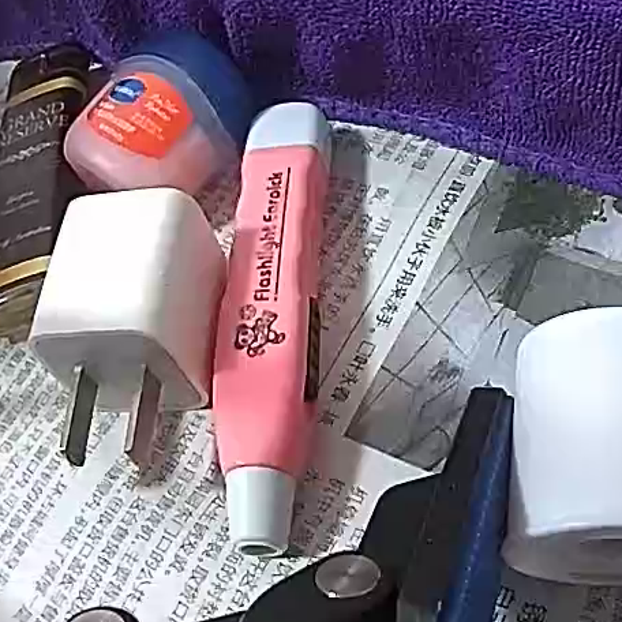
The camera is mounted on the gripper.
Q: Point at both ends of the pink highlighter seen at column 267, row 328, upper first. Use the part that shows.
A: column 292, row 101 and column 259, row 556
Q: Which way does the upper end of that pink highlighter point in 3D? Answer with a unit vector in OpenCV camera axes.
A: (0.05, -0.85, 0.53)
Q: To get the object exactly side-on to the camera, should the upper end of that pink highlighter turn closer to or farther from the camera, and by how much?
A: turn it closer to the camera by 33°
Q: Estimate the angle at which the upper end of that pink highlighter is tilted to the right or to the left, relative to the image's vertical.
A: right by 4°
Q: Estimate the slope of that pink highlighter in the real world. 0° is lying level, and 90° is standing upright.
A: 3°
